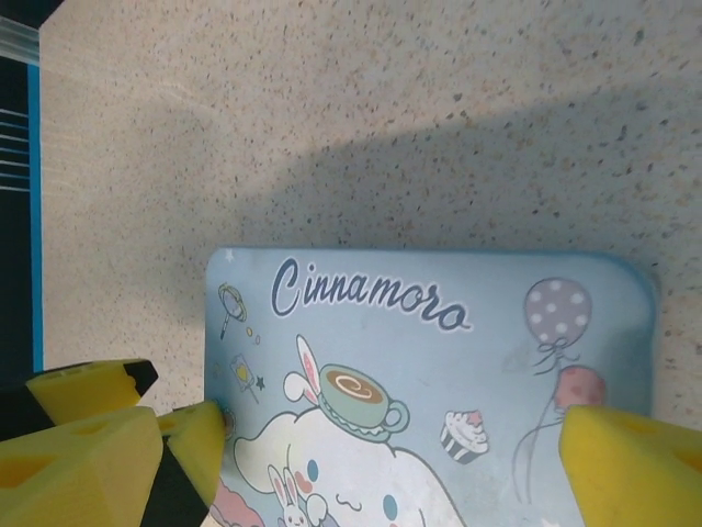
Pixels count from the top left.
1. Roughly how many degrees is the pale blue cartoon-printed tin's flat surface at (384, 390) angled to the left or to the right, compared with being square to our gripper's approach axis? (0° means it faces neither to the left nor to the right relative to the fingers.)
40° to the left
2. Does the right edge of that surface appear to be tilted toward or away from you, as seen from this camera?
toward me
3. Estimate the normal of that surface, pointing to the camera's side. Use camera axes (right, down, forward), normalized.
x=-0.62, y=0.00, z=-0.79
